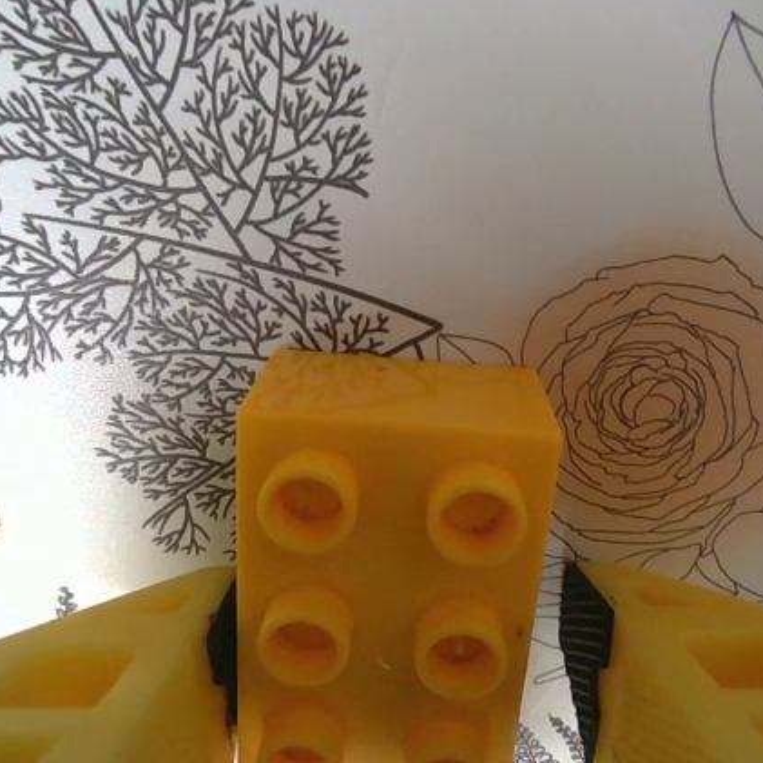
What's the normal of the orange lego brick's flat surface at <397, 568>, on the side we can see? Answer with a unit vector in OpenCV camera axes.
(-0.04, 0.35, -0.94)

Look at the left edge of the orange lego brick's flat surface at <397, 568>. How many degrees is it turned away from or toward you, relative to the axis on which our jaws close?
1° away

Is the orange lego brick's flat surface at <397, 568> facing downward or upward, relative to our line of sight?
Down

